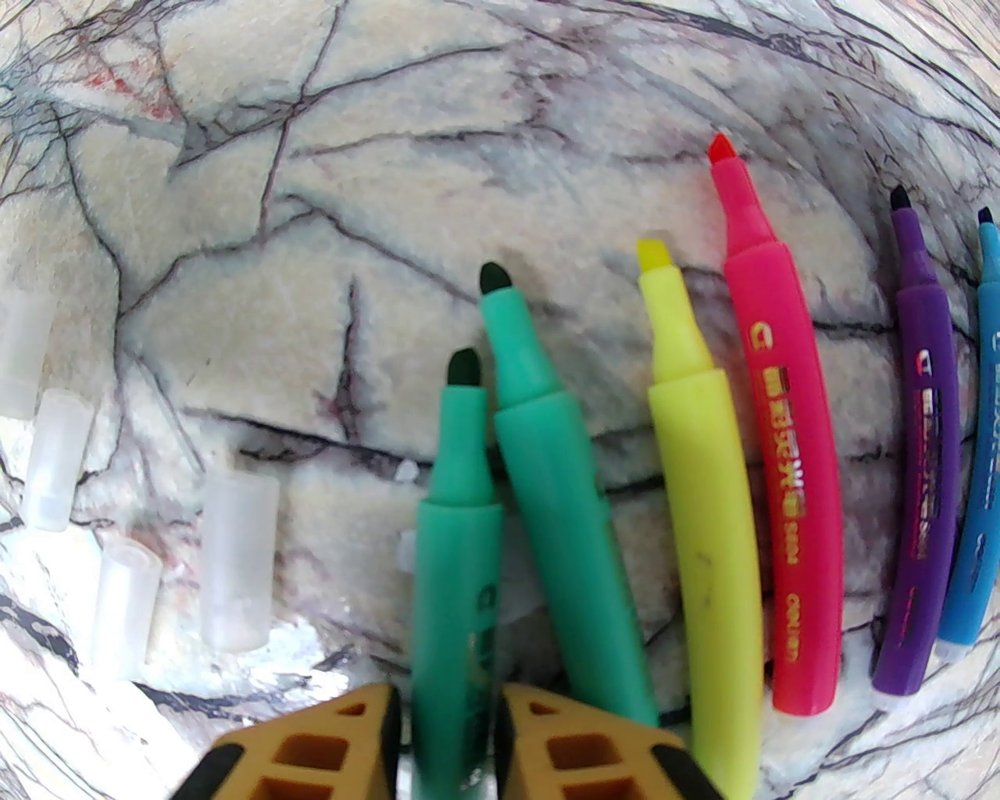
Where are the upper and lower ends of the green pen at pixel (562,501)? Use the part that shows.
(486,263) and (623,735)
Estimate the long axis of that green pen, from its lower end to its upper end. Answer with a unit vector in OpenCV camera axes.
(-0.29, -0.95, 0.11)
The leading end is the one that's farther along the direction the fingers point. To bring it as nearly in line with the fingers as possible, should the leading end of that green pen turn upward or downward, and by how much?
Turn it 55° down
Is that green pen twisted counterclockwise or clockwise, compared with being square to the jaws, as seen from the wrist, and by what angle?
19° CCW
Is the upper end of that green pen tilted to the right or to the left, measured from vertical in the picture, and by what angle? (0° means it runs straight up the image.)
16° left
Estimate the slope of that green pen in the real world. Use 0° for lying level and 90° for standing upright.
2°
